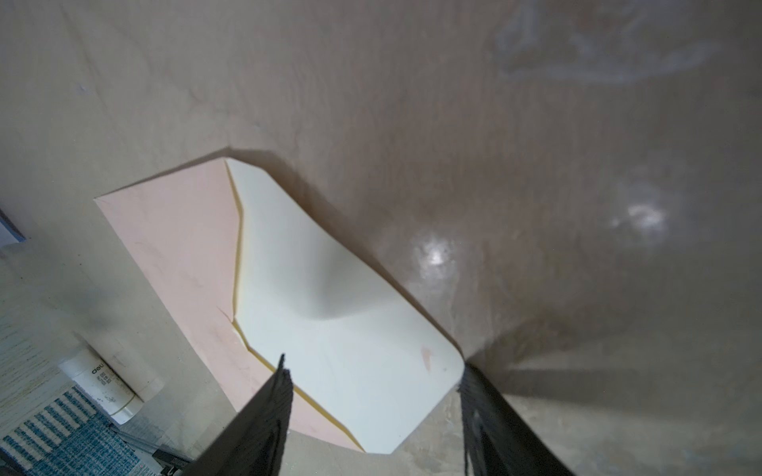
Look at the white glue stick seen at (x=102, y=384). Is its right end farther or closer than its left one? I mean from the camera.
farther
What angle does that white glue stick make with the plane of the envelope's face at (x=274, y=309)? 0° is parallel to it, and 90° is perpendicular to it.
0°
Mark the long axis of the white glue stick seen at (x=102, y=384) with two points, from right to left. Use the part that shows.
(x=133, y=415) and (x=70, y=352)
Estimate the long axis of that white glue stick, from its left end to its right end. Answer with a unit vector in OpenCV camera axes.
x=0.45, y=0.84, z=0.31
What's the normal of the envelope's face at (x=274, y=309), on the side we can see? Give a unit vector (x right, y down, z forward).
x=-0.36, y=0.48, z=-0.80
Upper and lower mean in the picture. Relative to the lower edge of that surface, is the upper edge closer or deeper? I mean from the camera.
closer
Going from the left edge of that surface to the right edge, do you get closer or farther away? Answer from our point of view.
closer
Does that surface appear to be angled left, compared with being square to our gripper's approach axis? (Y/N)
Y
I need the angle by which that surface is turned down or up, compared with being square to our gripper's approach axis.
4° down
